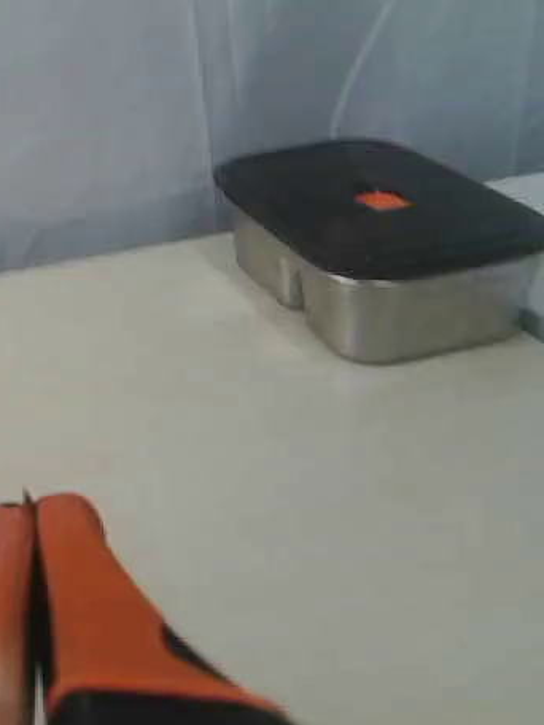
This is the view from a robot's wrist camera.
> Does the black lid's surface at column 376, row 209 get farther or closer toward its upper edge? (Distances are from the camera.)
farther
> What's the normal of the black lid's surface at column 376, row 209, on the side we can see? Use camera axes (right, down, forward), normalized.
x=0.01, y=-0.84, z=-0.54
